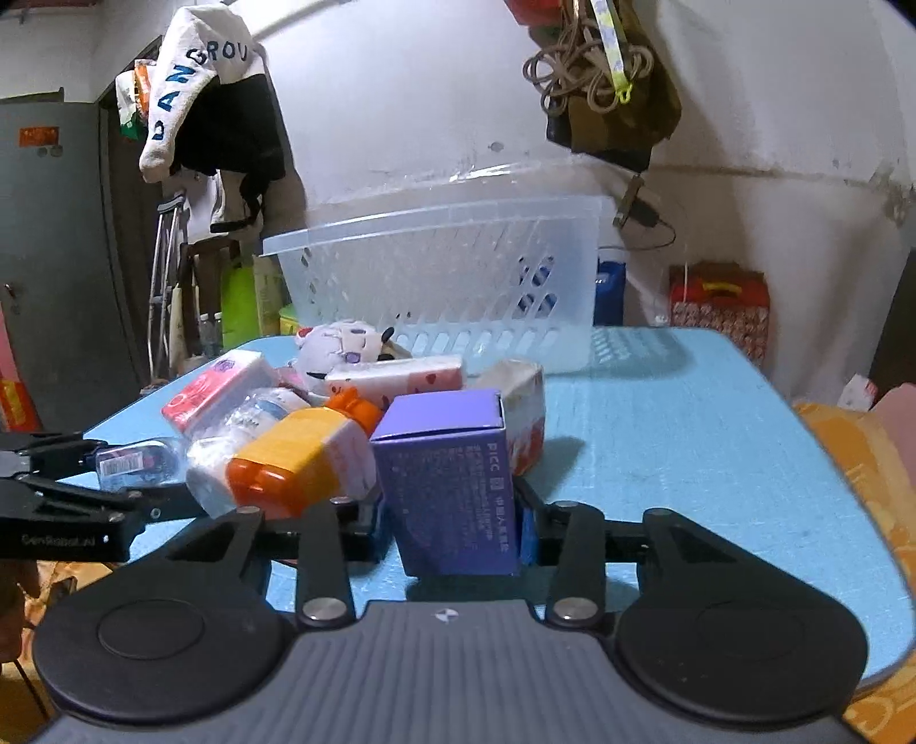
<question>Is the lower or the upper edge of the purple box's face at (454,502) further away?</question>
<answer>Lower</answer>
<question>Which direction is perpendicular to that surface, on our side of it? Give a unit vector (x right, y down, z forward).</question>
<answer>x=-0.10, y=0.17, z=-0.98</answer>
